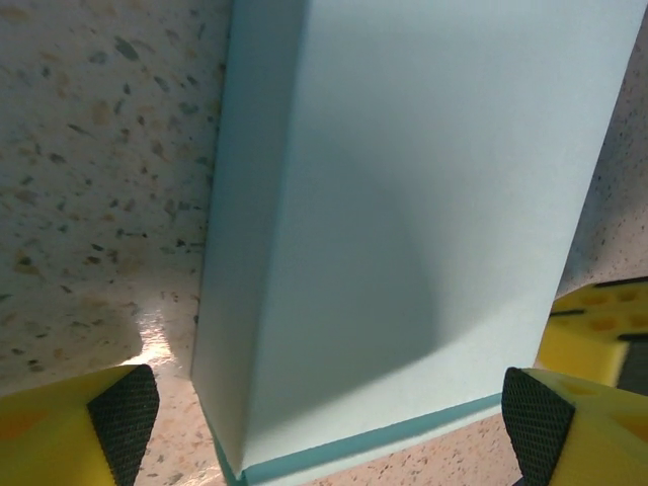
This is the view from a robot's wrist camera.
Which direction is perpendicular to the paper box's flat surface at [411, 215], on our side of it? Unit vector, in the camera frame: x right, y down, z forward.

x=0.47, y=0.27, z=-0.84

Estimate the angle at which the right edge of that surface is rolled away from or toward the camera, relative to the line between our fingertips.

away by 29 degrees

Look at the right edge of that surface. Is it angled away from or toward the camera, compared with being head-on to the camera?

away

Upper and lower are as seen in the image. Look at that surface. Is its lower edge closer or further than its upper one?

further

